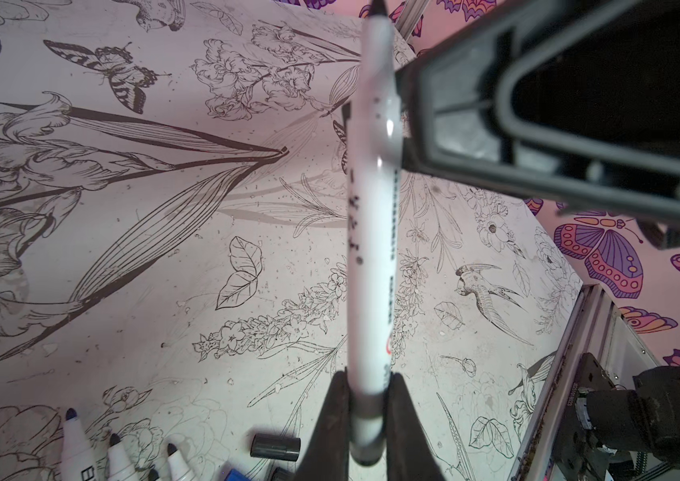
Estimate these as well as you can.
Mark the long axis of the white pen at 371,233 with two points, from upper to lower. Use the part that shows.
375,0 and 366,466
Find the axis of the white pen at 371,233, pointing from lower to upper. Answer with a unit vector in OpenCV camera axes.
(-0.01, -0.96, -0.27)
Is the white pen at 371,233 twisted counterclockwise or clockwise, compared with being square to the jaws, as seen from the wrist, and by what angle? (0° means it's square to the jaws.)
1 degree clockwise
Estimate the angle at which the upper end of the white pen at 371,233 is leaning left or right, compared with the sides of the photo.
1 degree right
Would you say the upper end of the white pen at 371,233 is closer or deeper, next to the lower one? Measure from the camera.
closer
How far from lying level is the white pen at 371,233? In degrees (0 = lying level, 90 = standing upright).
39 degrees
